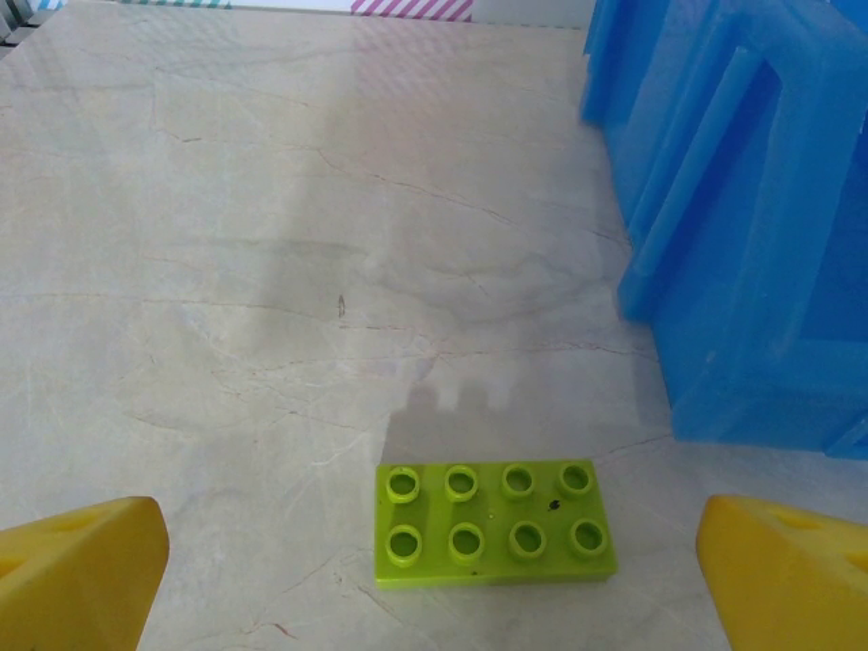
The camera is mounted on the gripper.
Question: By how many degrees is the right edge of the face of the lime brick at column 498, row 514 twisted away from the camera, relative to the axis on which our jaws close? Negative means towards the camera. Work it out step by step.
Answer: Normal (right, down, forward): x=0.07, y=-0.64, z=-0.76
Line between the fingertips: x=1.00, y=-0.01, z=0.01
Result: 4

